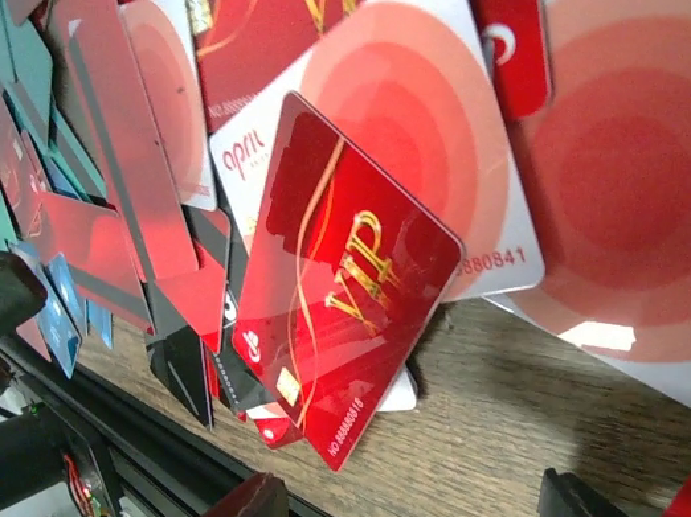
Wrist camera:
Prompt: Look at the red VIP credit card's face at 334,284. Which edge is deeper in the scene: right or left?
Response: The left edge

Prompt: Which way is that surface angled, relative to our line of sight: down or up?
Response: Down

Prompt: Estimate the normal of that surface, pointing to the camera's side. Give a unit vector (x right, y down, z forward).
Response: (-0.73, 0.25, -0.63)

